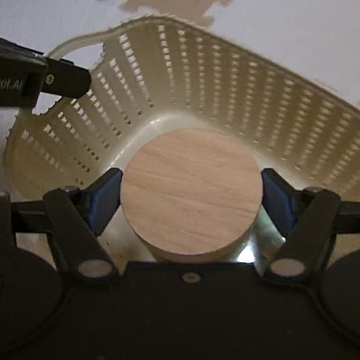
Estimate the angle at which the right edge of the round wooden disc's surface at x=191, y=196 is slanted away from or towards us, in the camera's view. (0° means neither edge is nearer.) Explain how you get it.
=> Normal (right, down, forward): (-0.11, -0.44, -0.89)
Result: towards us by 5 degrees
